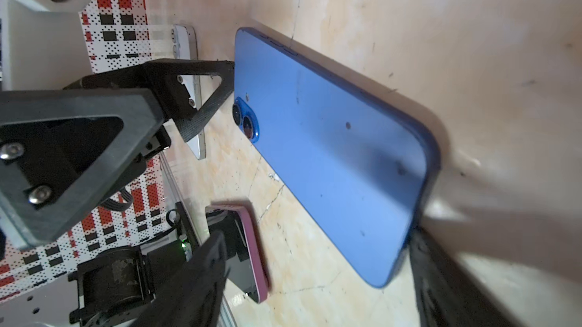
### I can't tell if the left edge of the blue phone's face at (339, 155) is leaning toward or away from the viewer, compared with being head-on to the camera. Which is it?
Away

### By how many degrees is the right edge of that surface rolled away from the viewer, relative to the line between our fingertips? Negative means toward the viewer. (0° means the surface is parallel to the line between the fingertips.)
-51

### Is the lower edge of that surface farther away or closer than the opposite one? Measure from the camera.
Farther away

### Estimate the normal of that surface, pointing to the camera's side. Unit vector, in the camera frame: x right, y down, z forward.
x=-0.82, y=0.28, z=-0.50

